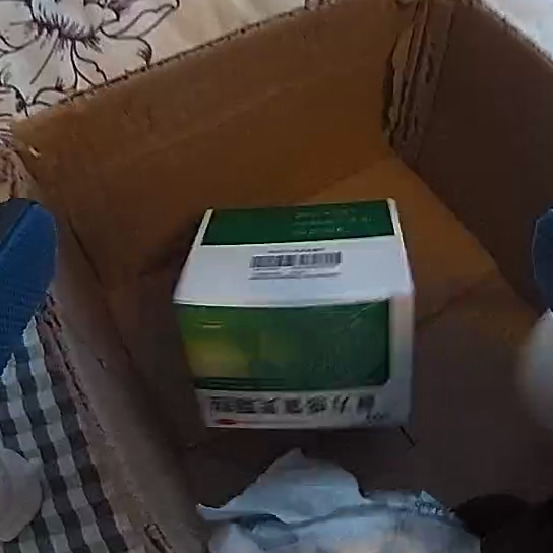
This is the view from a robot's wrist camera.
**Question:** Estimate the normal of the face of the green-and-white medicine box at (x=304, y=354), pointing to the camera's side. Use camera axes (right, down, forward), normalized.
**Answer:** x=-0.07, y=0.59, z=-0.81

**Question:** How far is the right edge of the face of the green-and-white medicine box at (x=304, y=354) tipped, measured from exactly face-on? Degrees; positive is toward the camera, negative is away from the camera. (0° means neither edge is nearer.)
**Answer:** 3

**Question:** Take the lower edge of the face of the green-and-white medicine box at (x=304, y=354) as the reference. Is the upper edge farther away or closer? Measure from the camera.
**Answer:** Closer

